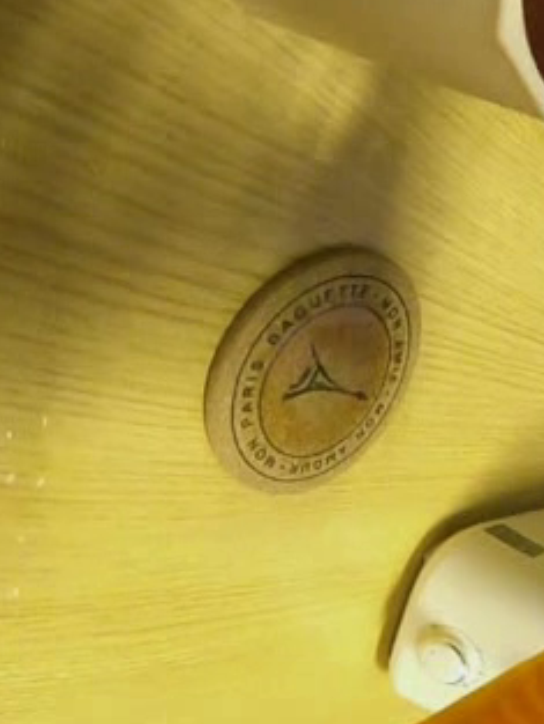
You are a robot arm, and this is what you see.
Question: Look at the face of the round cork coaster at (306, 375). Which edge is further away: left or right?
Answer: Right.

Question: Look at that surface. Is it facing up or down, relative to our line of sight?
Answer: Down.

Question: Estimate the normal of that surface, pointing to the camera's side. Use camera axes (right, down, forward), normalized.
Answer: [0.60, 0.38, -0.70]

